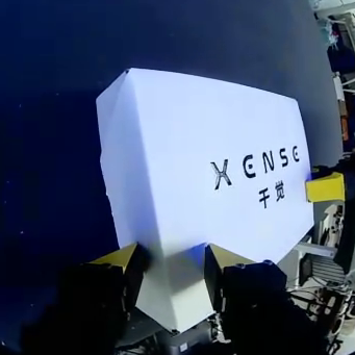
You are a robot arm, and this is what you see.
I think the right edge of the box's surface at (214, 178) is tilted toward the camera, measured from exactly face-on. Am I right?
No.
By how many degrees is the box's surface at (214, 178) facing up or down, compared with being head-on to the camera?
Up by 2 degrees.
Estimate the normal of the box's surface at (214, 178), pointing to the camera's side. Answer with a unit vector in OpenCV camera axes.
x=0.58, y=-0.03, z=-0.82
